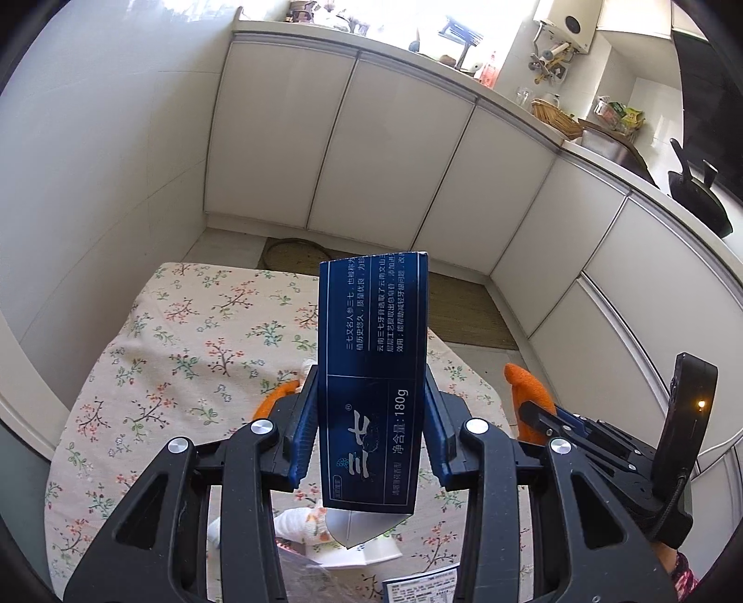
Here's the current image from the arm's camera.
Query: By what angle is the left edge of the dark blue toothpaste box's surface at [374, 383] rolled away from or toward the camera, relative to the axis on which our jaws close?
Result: Away by 10 deg
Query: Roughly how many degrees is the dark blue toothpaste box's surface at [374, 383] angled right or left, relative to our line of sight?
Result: Left by 9 deg
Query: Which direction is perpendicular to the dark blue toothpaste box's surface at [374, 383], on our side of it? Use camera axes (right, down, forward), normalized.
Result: x=-0.16, y=-0.08, z=-0.98
